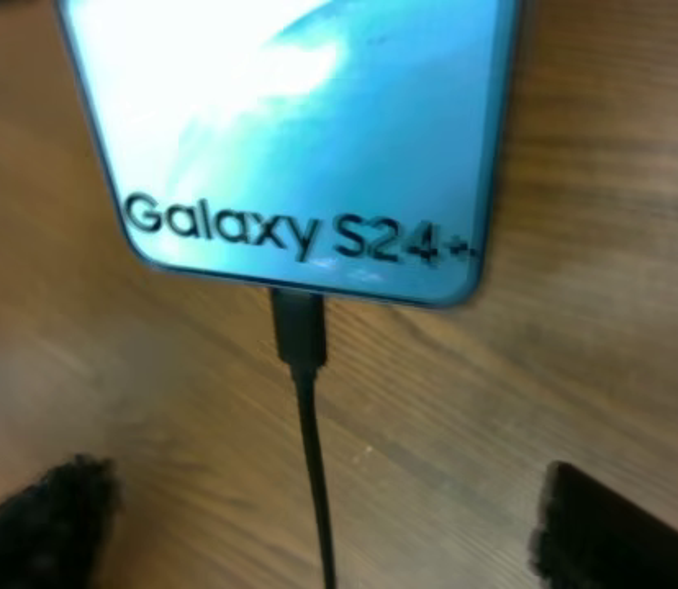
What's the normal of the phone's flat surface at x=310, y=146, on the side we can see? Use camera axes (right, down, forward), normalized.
x=-0.26, y=0.53, z=-0.80
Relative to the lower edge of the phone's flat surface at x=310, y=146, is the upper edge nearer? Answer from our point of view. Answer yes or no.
yes
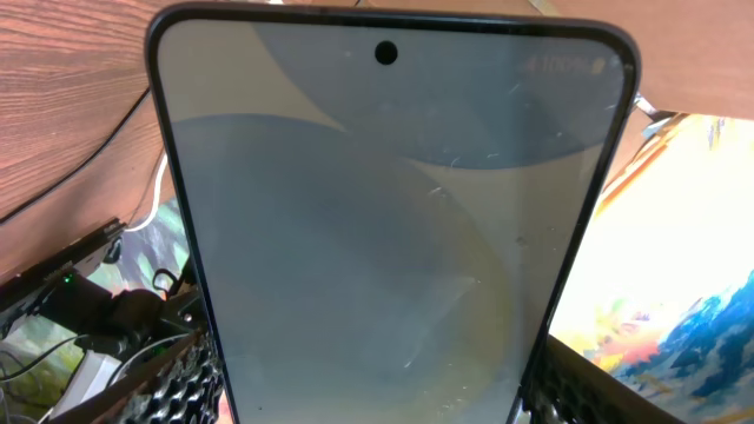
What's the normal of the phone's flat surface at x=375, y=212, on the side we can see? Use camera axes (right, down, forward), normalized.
x=-0.06, y=0.46, z=-0.89
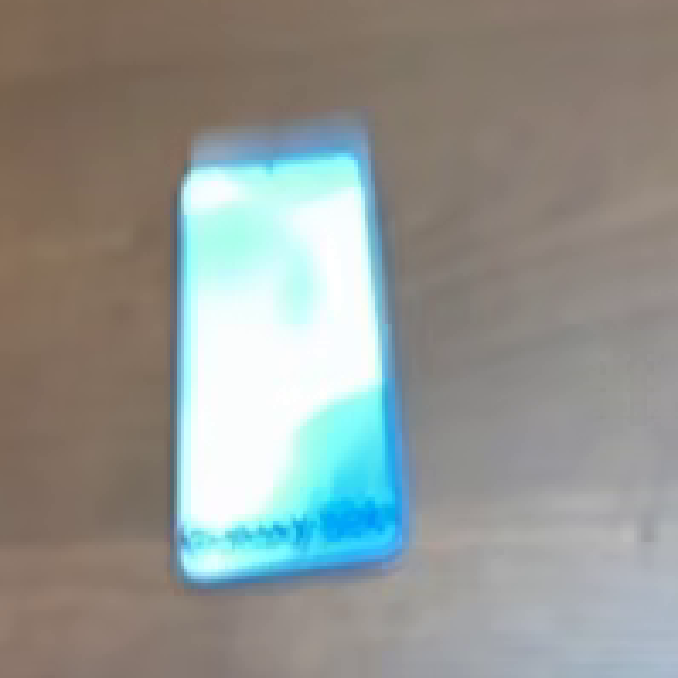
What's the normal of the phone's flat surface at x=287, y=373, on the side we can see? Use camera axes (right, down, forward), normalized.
x=-0.11, y=-0.42, z=-0.90
